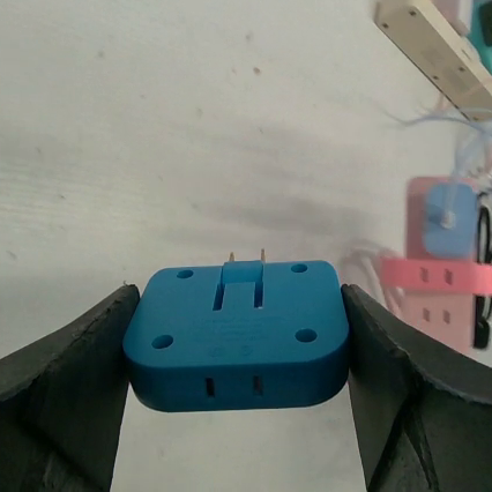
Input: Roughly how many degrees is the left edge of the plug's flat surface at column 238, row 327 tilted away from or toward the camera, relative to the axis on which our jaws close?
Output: 3° away from the camera
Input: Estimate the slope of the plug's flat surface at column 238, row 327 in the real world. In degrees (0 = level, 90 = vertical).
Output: 73°
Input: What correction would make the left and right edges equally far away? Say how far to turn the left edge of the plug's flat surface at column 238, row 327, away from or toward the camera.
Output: Turn it 7° toward the camera
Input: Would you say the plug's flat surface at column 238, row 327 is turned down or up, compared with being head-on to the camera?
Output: Up
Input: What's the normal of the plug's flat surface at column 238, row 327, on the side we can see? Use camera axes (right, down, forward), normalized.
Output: (-0.06, -0.89, -0.45)
